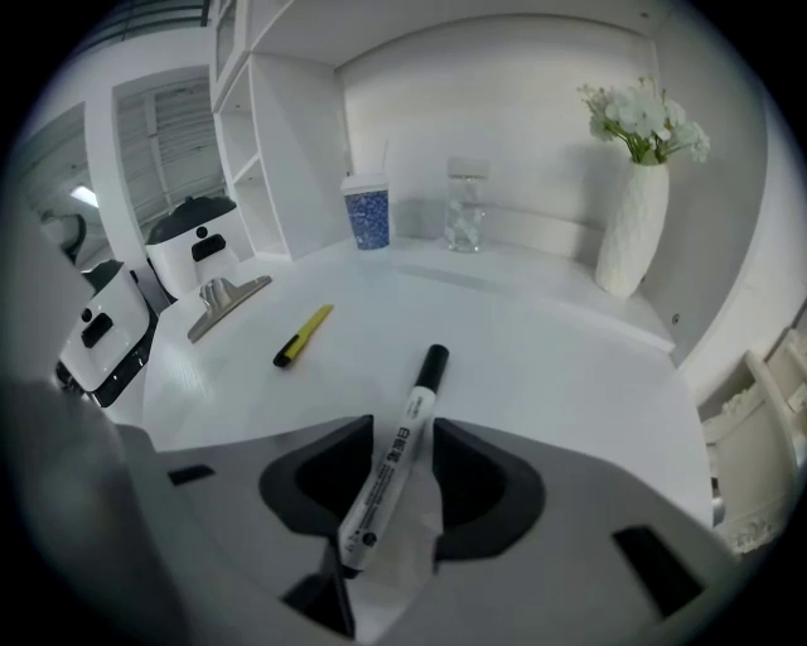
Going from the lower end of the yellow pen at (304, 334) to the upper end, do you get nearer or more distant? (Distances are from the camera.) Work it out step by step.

Ends: upper (330, 304); lower (277, 367)
Axis, lower to upper (right, down, forward): (0.15, -0.57, 0.81)
Result: More distant

